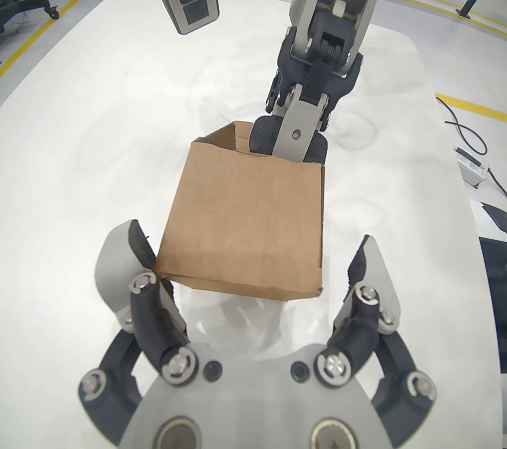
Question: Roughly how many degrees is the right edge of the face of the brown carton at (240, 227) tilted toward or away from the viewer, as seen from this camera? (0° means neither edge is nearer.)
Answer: 1 degree away from the viewer.

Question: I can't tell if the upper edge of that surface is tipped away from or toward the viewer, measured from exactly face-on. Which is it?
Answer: Away from the viewer.

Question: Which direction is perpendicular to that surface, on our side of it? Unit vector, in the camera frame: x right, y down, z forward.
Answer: [0.07, -0.42, -0.90]

